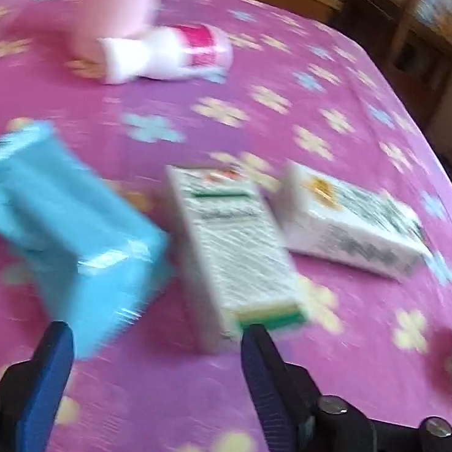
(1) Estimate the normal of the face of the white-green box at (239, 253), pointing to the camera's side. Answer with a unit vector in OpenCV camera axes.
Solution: [0.36, -0.59, -0.72]
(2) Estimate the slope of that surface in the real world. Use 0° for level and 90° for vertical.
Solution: 0°
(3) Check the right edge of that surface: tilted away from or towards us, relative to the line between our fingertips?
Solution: Away
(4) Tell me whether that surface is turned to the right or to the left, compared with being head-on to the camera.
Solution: Right
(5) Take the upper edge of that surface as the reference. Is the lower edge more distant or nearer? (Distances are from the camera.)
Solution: Nearer
